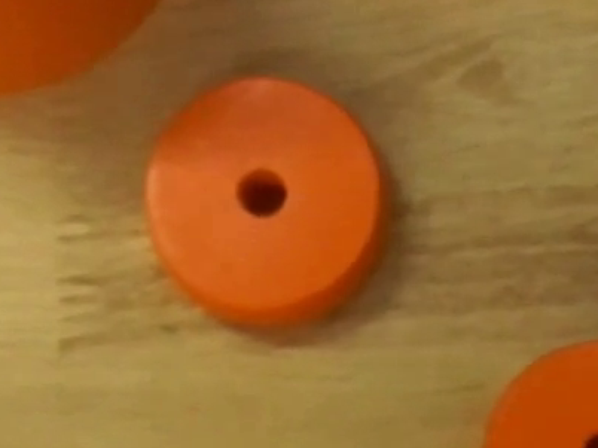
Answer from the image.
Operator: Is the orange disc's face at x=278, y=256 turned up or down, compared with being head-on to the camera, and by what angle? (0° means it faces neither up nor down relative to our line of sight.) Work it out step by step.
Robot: Normal (right, down, forward): [-0.15, -0.27, -0.95]
Result: 14 deg up
